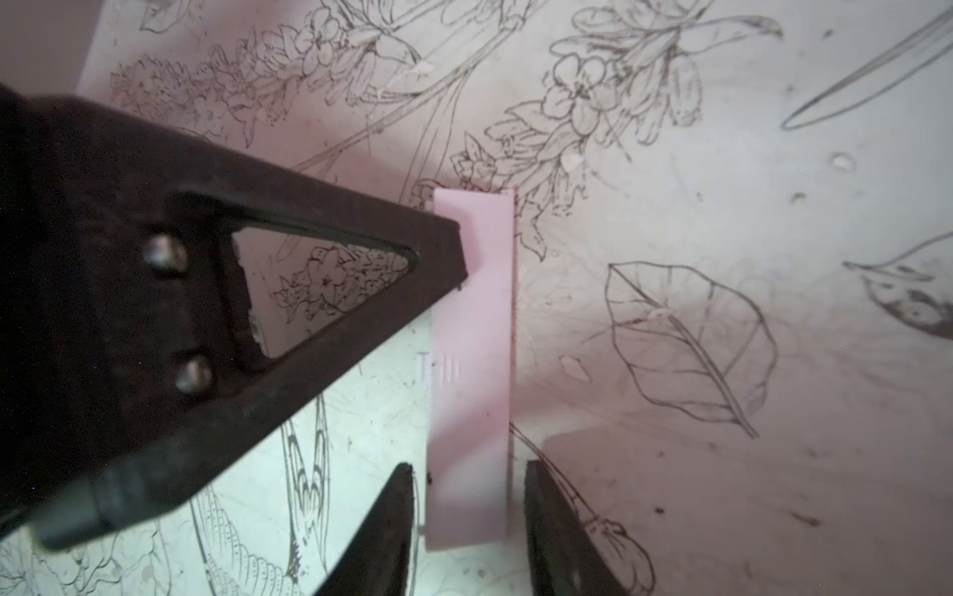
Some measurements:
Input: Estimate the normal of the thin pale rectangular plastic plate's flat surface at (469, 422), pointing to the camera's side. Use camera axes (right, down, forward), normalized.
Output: [0.00, 0.01, -1.00]
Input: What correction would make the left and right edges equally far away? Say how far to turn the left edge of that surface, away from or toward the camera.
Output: Turn it 1° toward the camera.
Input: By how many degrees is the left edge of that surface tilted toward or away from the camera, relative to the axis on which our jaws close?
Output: 1° away from the camera.
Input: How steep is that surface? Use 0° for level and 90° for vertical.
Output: 18°.
